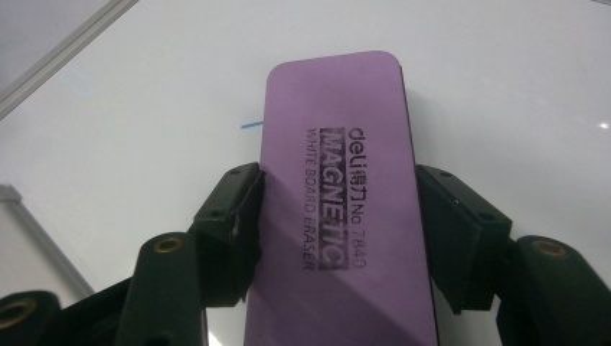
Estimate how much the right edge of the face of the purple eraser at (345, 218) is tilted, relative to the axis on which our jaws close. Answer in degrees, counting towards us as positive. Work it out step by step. Normal (right, down, forward): [-0.15, -0.36, -0.92]
Line between the fingertips: [1.00, 0.01, 0.01]
Result: 9
